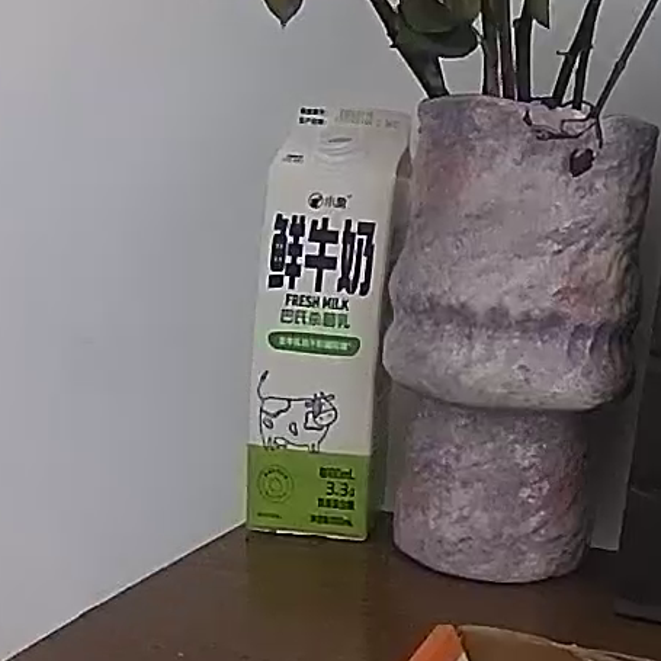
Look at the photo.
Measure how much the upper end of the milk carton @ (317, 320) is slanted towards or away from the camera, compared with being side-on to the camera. towards by 6°
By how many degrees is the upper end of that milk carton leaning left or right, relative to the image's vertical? right by 5°
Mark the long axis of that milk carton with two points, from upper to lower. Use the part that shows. (342, 106) and (305, 535)
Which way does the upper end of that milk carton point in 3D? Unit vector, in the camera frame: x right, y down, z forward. (0.07, -0.99, -0.11)
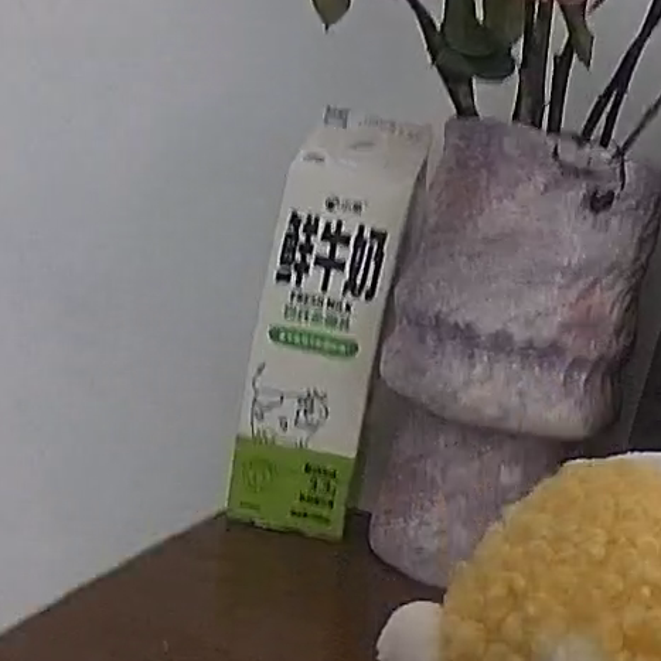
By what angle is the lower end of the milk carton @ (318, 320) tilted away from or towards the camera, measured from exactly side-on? away by 8°
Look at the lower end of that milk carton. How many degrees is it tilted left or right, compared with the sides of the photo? left by 12°
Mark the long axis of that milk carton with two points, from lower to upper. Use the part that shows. (283, 531) and (369, 114)
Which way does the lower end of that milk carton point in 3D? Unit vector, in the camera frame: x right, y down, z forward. (-0.19, 0.97, 0.14)
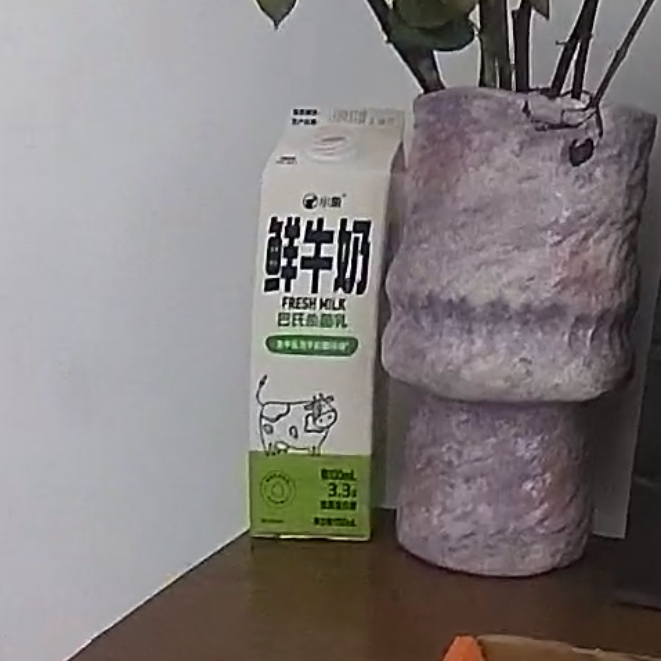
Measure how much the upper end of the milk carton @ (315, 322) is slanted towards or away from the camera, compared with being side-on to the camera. towards by 6°
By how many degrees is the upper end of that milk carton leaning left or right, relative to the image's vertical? right by 3°
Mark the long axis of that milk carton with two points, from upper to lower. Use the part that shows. (336, 106) and (312, 539)
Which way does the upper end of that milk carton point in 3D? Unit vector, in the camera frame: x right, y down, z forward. (0.03, -0.99, -0.11)
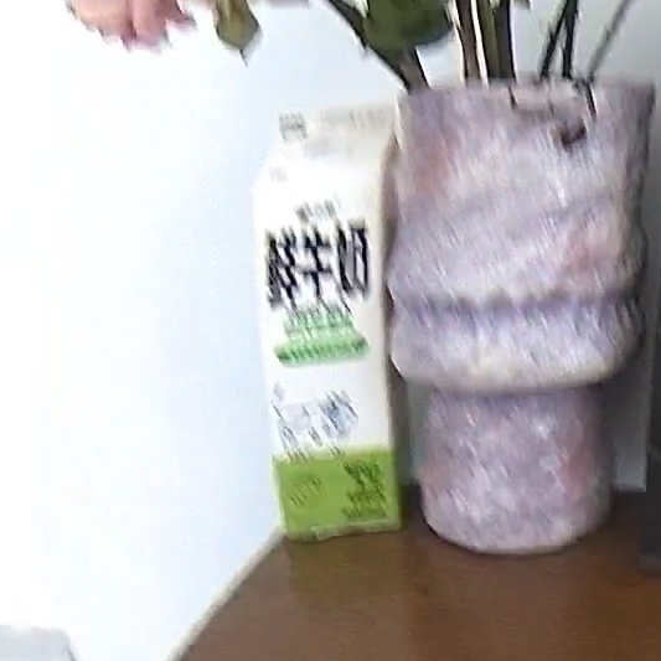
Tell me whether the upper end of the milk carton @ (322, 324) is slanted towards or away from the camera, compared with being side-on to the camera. towards
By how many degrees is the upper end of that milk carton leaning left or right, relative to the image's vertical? left by 5°
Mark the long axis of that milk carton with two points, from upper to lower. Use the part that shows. (315, 111) and (350, 537)
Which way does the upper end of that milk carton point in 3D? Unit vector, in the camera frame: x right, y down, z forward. (-0.14, -0.97, -0.18)
